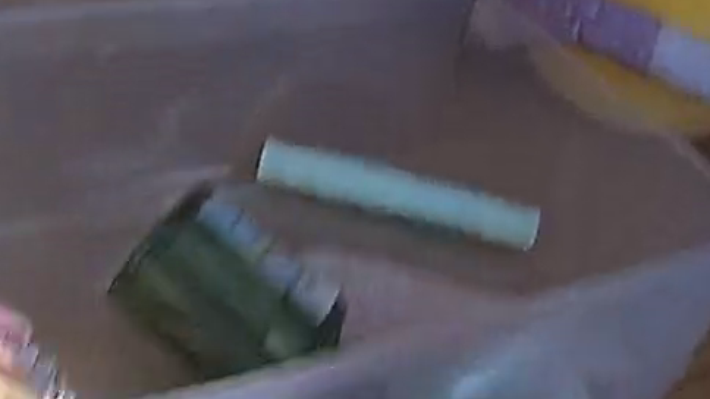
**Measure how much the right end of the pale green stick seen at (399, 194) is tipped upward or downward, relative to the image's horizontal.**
Downward by 15°.

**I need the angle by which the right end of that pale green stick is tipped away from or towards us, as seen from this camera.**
Away from us by 6°.

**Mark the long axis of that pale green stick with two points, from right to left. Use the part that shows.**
(538, 231) and (258, 159)

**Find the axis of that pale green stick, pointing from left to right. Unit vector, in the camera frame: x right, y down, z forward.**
[0.97, 0.24, 0.05]

